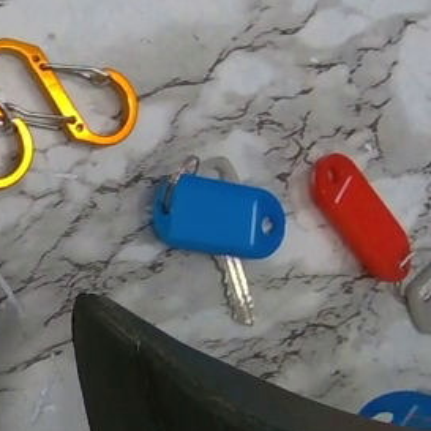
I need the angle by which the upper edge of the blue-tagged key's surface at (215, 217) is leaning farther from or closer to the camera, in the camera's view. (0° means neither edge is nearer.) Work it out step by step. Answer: Normal (right, down, forward): [0.68, -0.01, -0.74]
Result: 0 deg
